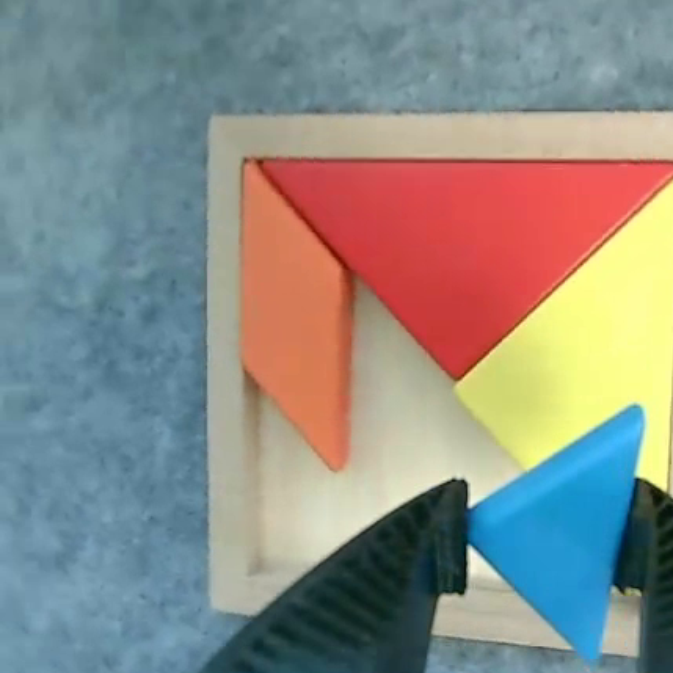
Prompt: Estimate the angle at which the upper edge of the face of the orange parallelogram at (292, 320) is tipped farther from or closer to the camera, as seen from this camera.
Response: 1° closer

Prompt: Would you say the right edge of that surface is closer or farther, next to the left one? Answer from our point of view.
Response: closer

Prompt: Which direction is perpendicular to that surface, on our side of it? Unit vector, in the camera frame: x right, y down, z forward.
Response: x=-0.41, y=0.04, z=-0.91

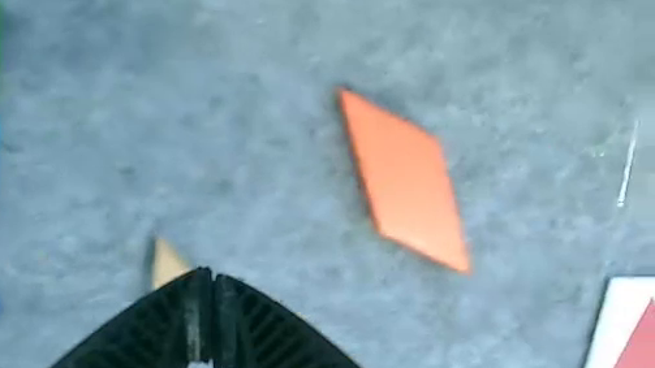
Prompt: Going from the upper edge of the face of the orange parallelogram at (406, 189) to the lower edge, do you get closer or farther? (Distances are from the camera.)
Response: farther

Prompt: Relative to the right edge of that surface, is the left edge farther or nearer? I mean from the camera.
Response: nearer

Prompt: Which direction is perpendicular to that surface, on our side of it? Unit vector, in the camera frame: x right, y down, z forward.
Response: x=0.18, y=0.29, z=-0.94

